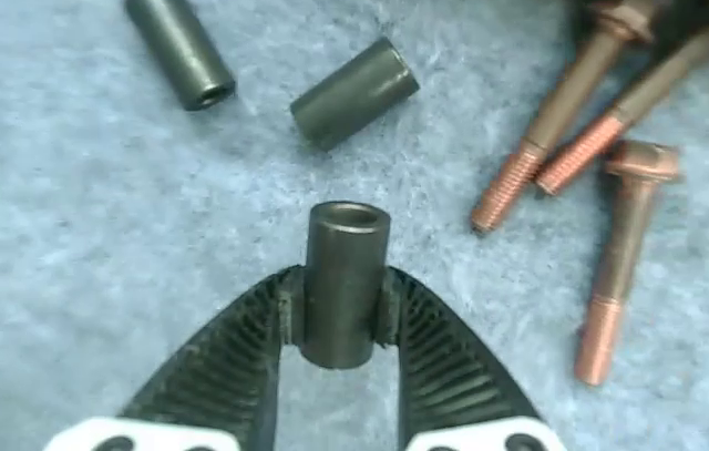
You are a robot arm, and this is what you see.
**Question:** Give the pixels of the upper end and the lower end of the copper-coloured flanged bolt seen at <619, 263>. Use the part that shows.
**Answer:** <650, 143> and <588, 383>

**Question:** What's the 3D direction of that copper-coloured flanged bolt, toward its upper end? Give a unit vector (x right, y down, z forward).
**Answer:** x=0.09, y=-0.93, z=-0.35

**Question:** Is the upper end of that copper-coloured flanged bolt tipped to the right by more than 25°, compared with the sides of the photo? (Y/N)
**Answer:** N

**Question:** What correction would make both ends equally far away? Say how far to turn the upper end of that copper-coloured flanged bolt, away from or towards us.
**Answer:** turn it 20° away from us

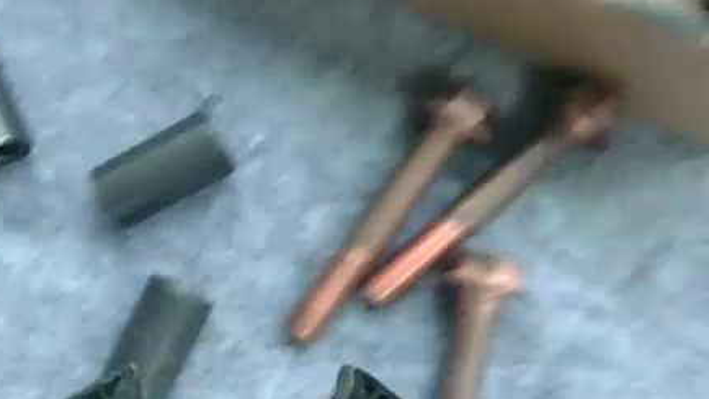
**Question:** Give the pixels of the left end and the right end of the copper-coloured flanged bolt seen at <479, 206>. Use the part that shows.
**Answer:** <366, 299> and <608, 100>

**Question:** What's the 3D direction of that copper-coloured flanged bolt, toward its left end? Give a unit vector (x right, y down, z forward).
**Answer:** x=-0.76, y=0.65, z=-0.07

